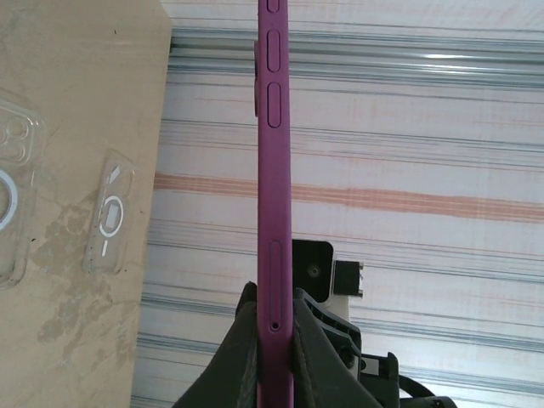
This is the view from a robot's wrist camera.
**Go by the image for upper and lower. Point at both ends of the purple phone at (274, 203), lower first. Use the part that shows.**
(277, 407) and (271, 0)

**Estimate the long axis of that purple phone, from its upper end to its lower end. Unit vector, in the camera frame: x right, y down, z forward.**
x=0.01, y=0.99, z=-0.14

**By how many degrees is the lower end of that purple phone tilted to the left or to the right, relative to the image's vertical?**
1° right

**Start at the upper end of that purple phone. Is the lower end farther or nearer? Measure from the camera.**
nearer

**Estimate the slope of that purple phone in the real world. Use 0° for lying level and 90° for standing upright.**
7°

